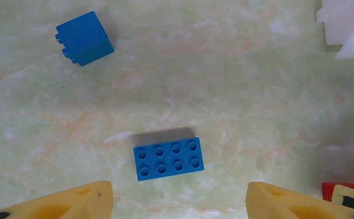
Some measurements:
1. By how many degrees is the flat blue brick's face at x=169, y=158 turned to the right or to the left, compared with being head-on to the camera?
Right by 2°
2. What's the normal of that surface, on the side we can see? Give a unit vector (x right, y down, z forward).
(0.06, -0.14, -0.99)
